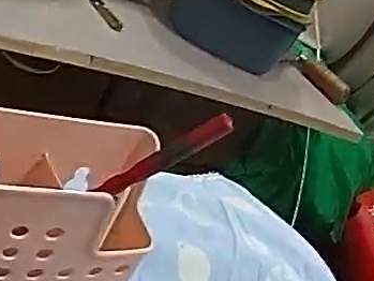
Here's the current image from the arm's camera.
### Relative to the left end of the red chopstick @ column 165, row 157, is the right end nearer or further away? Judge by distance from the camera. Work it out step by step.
Ends: right column 232, row 120; left column 97, row 194
Axis, left to right (right, down, forward): [0.85, -0.45, -0.28]
Result: nearer

